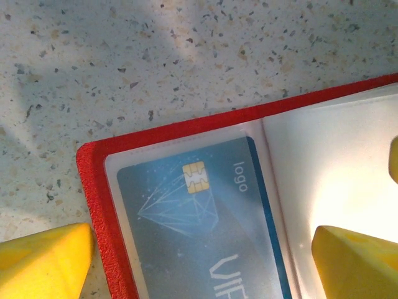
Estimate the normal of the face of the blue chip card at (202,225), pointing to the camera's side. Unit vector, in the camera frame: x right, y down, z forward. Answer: x=0.09, y=0.00, z=-1.00
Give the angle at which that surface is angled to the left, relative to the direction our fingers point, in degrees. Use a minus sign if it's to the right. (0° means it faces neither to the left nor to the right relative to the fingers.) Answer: -7
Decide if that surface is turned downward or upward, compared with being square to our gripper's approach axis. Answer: up
